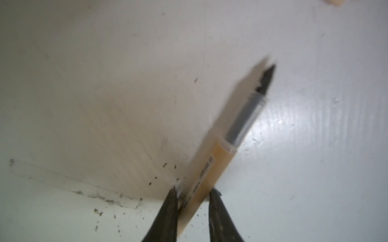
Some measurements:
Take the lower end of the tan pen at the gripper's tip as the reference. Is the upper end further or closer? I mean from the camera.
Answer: closer
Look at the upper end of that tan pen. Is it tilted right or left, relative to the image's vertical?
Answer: right
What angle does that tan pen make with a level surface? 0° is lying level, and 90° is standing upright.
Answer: 5°
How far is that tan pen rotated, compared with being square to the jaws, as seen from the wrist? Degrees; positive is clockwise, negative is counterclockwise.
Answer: 29
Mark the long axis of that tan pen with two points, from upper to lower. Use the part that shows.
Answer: (278, 66) and (173, 230)
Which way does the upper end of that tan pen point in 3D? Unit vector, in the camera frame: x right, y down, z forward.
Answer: [0.48, -0.84, -0.24]
